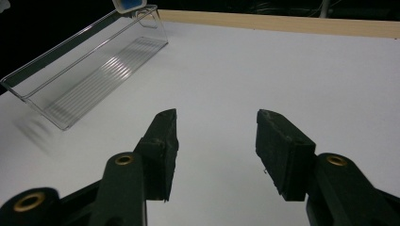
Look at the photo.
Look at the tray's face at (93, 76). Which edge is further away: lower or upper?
Upper
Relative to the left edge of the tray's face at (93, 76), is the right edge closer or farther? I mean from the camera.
Closer
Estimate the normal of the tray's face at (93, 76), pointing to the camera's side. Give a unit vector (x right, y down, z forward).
[-0.21, -0.65, -0.73]
